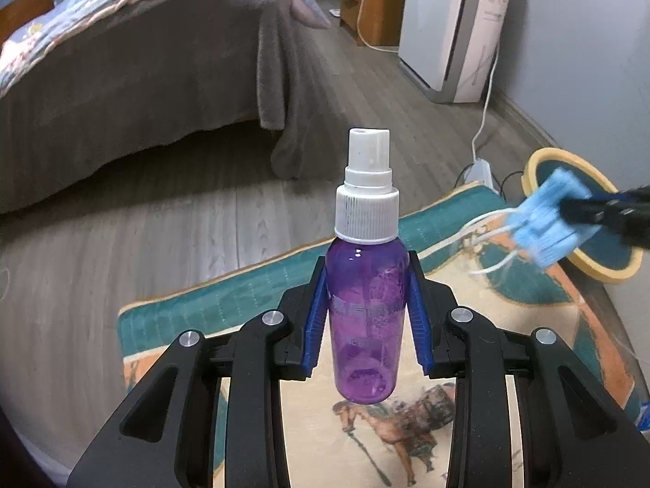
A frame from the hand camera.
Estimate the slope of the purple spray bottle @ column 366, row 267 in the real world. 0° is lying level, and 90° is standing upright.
40 deg.

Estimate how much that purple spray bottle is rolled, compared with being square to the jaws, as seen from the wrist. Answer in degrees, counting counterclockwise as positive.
-1

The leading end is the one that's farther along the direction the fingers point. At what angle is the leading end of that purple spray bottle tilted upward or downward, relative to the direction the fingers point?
Up by 73 deg.

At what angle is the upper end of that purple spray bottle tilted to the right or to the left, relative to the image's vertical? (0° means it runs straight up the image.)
Right by 1 deg.

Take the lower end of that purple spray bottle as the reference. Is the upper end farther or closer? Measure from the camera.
Closer.

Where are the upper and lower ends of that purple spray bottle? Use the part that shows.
column 369, row 129 and column 363, row 403

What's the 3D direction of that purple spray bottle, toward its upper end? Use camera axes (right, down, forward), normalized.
[0.02, -0.99, -0.15]

